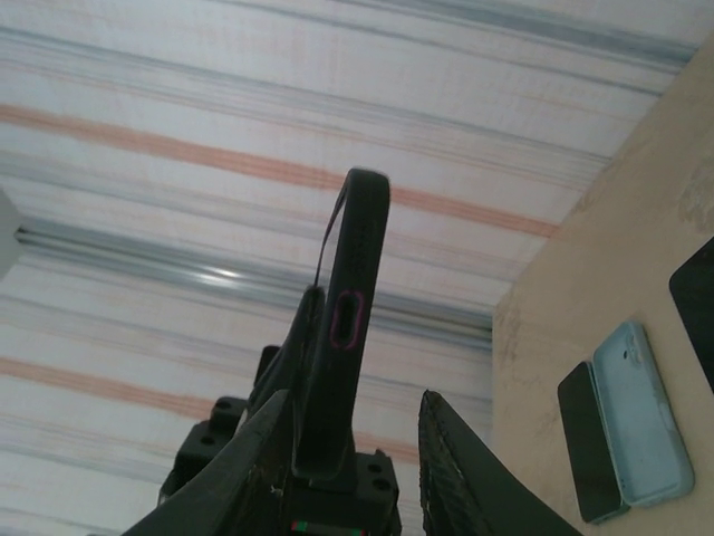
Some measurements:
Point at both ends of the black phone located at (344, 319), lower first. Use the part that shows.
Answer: (312, 479) and (374, 171)
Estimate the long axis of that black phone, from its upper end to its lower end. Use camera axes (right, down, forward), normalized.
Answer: x=-0.20, y=0.98, z=-0.04
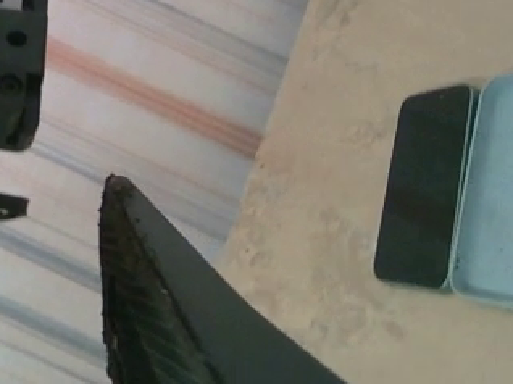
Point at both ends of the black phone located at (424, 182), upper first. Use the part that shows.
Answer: (441, 80) and (406, 288)
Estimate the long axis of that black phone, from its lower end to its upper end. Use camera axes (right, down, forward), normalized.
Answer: x=0.28, y=-0.94, z=0.18
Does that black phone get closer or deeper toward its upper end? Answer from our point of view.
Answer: deeper
